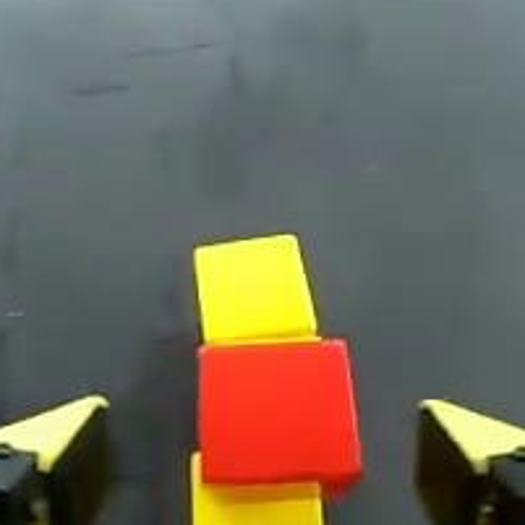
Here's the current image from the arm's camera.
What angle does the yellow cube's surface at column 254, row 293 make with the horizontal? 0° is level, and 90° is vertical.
2°

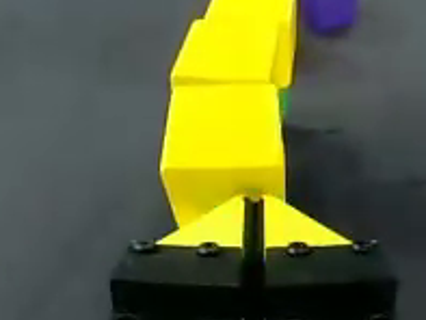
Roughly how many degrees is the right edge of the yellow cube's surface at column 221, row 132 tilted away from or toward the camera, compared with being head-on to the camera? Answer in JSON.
{"direction": "toward", "degrees": 12}

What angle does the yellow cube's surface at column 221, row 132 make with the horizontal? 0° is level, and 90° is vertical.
3°

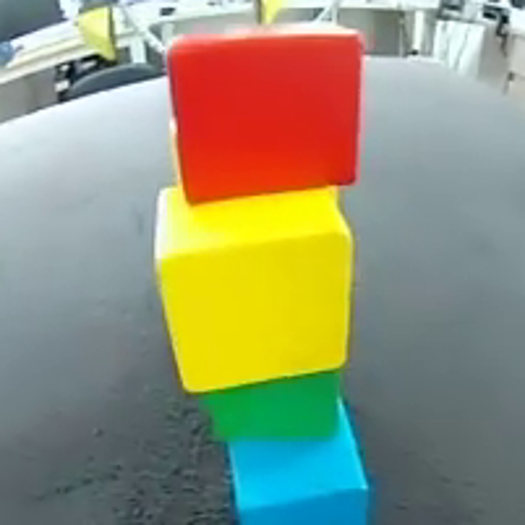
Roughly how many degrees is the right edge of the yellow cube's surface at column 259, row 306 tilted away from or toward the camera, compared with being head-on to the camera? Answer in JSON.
{"direction": "away", "degrees": 8}

